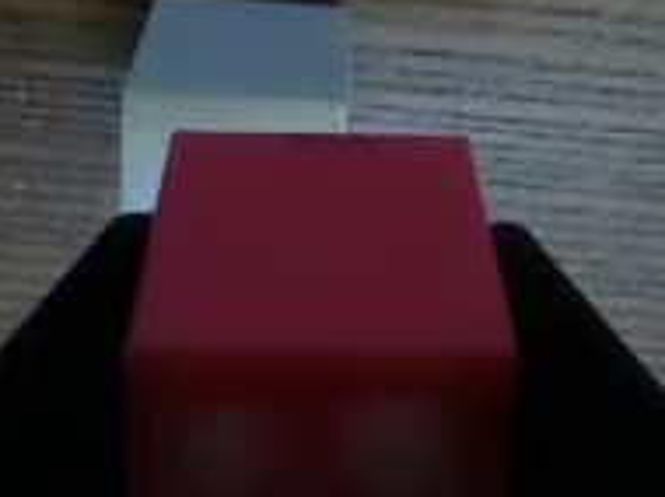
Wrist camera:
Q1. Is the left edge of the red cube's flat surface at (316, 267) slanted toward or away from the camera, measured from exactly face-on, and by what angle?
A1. 3° toward

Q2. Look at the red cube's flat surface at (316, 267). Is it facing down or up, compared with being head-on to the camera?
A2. Up

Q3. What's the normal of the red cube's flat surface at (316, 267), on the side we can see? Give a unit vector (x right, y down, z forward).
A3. x=0.05, y=-0.70, z=-0.71

